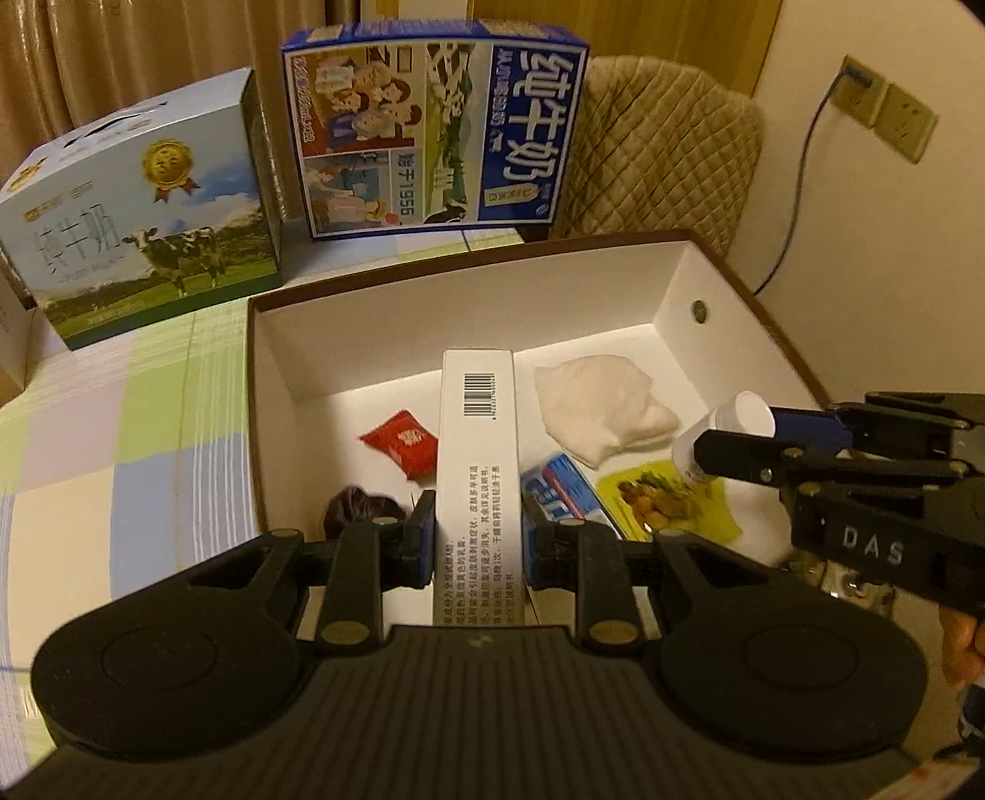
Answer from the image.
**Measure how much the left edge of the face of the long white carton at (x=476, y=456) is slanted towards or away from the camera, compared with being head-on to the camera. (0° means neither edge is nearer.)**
2 degrees towards the camera

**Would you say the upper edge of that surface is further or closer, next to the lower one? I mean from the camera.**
Further

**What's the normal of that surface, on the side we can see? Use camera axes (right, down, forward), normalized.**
[0.05, -0.48, -0.88]

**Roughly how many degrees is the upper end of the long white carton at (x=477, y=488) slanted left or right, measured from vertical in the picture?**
1 degree left

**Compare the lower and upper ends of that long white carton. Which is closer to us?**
The lower end

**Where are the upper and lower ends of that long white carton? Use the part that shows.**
(x=474, y=349) and (x=480, y=626)

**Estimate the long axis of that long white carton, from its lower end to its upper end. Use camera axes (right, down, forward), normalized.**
[-0.03, -0.89, 0.46]

